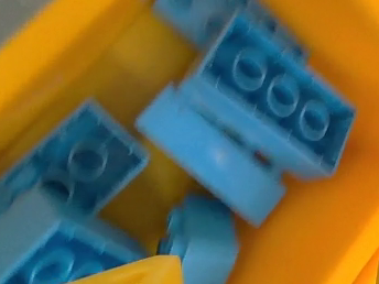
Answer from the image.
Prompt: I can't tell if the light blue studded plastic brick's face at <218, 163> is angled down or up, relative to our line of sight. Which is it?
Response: down

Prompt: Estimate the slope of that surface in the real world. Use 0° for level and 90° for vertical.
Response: 2°

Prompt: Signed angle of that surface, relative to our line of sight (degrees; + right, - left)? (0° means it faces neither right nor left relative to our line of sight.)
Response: 13

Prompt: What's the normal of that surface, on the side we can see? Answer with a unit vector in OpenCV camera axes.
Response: x=0.16, y=0.11, z=-0.98

